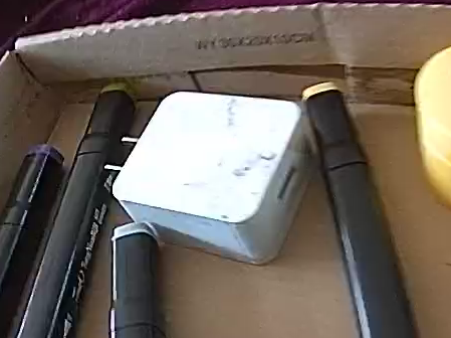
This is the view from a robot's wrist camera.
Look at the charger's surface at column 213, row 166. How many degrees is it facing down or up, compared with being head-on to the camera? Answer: 38° up
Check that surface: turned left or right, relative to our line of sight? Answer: Left
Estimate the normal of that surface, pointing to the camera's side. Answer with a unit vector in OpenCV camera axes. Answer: (-0.32, -0.58, -0.75)
